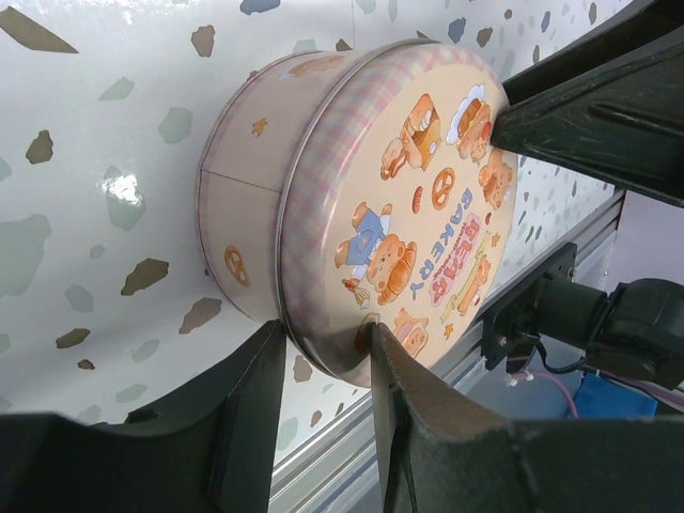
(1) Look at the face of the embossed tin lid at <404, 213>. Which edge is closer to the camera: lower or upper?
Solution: the upper edge
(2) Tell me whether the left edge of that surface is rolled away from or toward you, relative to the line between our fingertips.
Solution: toward me
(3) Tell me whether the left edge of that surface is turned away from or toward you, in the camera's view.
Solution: toward me
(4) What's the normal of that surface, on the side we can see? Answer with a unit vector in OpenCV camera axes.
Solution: (0.69, 0.27, -0.67)
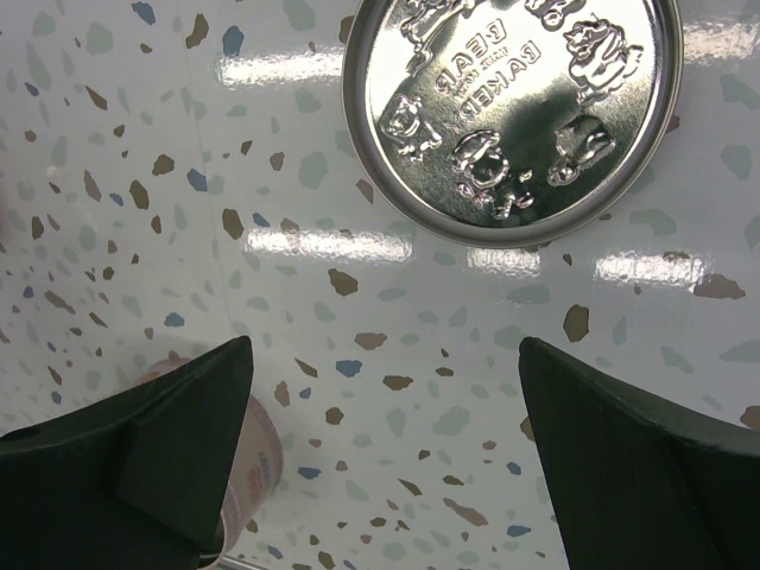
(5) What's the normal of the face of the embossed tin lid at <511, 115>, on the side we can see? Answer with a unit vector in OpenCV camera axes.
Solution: (-0.35, 0.34, -0.88)
